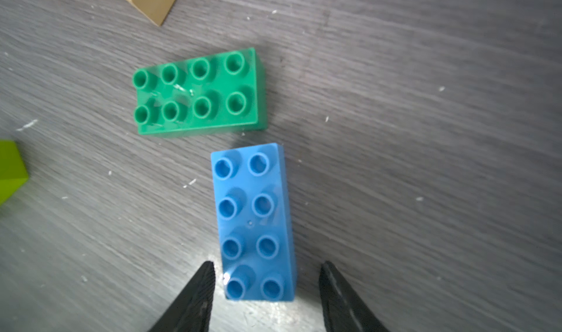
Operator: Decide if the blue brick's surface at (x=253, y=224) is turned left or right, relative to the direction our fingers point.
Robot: Left
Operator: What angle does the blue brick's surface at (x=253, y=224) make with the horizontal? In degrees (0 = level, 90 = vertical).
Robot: 2°
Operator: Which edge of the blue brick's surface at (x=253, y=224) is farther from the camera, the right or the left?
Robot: Left
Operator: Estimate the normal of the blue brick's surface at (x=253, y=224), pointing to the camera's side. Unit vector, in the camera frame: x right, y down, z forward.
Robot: x=-0.15, y=0.02, z=-0.99
